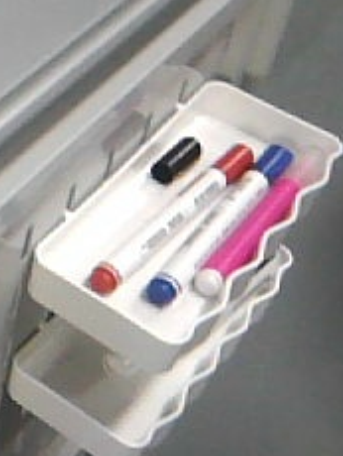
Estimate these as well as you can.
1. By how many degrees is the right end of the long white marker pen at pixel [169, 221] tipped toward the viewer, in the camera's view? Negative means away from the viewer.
-44
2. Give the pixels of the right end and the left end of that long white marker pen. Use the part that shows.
[250, 149] and [93, 289]
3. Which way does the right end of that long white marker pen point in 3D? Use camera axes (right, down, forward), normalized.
[0.53, -0.50, 0.68]
